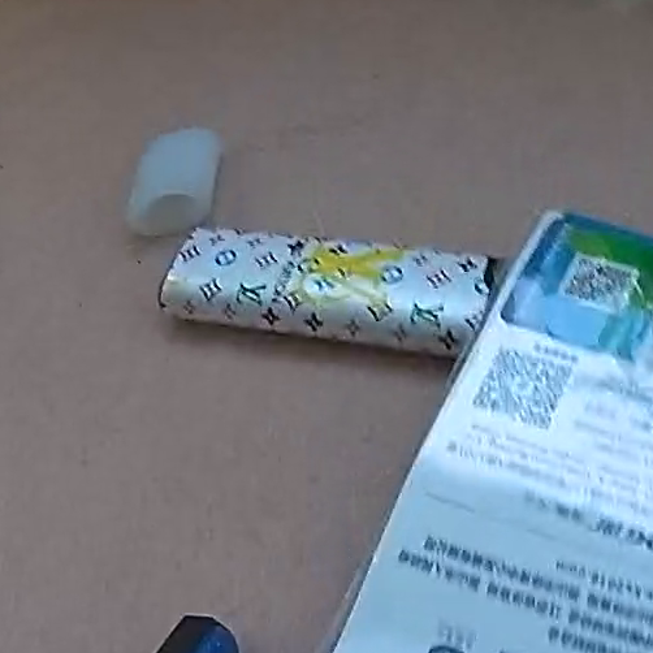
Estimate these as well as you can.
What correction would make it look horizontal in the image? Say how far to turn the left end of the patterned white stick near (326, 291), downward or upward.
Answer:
turn it 7° downward
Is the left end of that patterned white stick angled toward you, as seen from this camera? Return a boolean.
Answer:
false
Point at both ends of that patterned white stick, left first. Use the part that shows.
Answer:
(161, 273) and (493, 311)
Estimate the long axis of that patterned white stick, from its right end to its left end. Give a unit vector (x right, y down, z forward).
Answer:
(-0.93, -0.12, 0.34)
